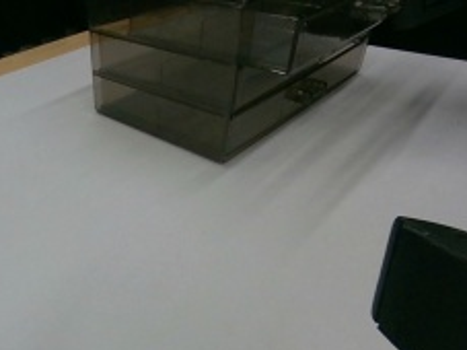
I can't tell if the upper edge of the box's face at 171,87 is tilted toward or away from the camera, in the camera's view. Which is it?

toward

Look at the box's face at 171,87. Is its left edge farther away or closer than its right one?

farther away

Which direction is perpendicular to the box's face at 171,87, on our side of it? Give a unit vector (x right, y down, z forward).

x=-0.52, y=0.38, z=-0.76

